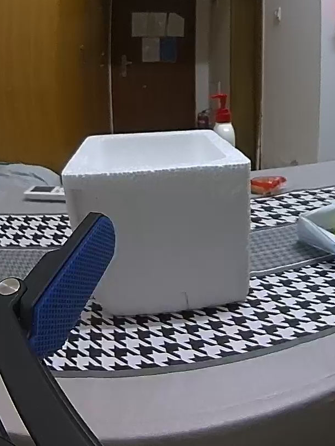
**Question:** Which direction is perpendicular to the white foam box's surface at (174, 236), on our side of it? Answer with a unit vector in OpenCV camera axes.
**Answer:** [0.15, 0.41, -0.90]

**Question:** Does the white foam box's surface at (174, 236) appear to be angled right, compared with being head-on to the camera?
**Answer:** Yes.

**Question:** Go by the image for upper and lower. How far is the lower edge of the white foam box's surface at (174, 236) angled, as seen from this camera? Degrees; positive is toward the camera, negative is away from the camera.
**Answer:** -27

